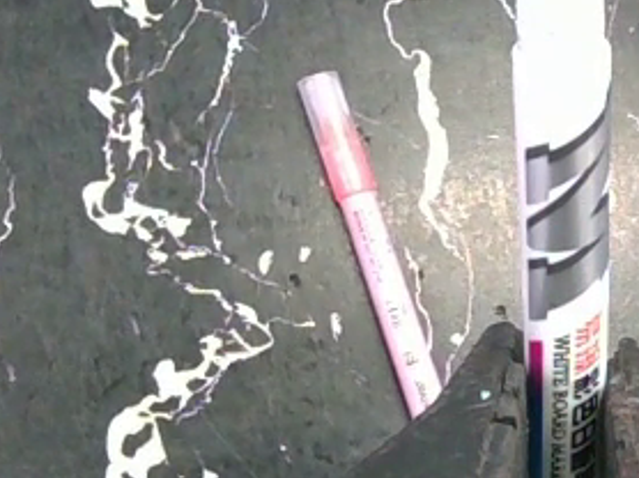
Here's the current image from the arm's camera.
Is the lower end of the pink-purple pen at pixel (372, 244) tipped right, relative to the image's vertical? yep
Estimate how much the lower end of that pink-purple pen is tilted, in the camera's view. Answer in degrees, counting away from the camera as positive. -5
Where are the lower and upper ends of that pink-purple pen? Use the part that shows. (427, 412) and (316, 73)
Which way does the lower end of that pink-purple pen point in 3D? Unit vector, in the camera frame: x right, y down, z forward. x=0.30, y=0.95, z=-0.10
